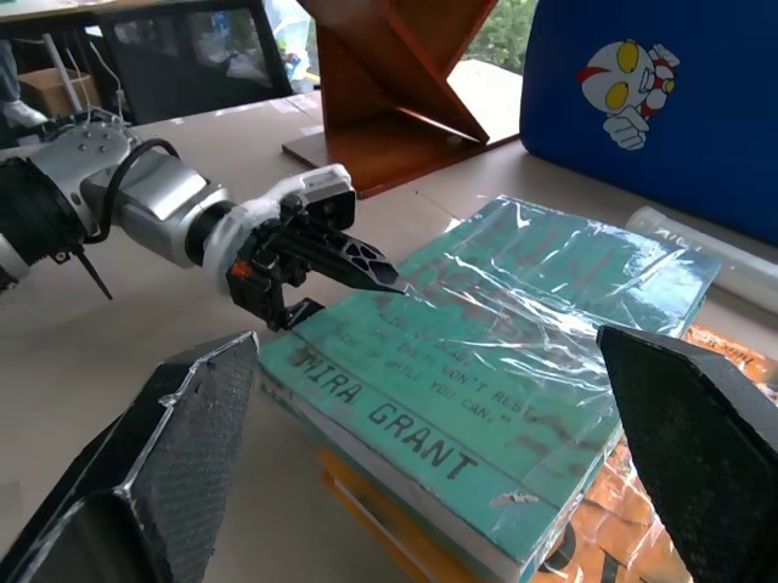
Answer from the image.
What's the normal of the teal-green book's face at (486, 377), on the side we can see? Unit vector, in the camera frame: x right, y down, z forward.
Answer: (-0.06, -0.78, -0.63)
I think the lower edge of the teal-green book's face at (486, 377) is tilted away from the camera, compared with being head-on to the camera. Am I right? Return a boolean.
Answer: false
